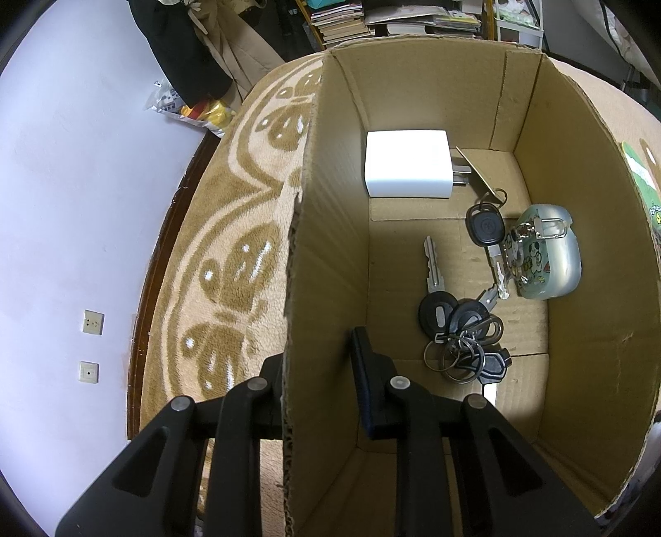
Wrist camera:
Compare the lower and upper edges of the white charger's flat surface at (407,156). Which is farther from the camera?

The upper edge.

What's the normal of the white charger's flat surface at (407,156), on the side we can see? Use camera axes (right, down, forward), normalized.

(-0.30, -0.26, -0.92)

